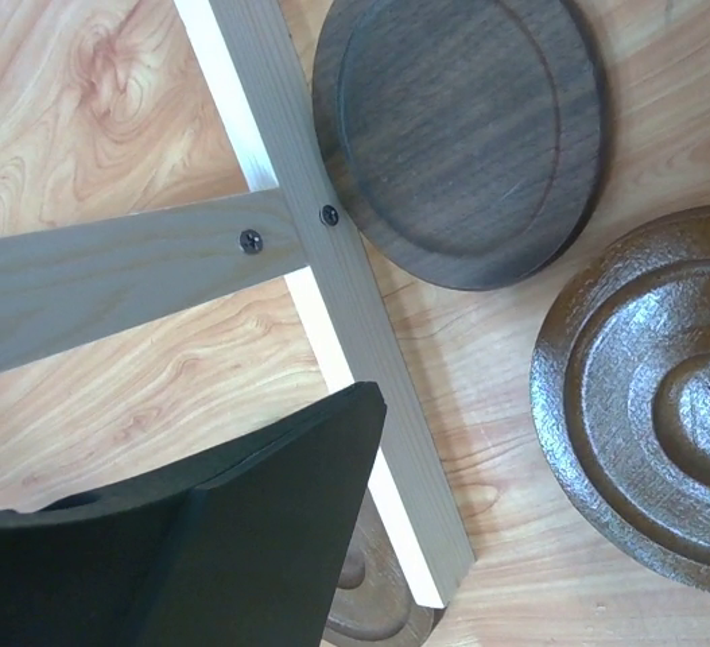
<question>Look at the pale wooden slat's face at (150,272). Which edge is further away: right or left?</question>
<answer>Right</answer>
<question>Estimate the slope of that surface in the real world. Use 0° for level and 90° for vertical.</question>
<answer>89°</answer>
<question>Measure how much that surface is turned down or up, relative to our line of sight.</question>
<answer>Up by 8°</answer>
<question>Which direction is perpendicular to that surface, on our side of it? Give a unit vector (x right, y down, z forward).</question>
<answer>x=0.70, y=-0.07, z=-0.71</answer>
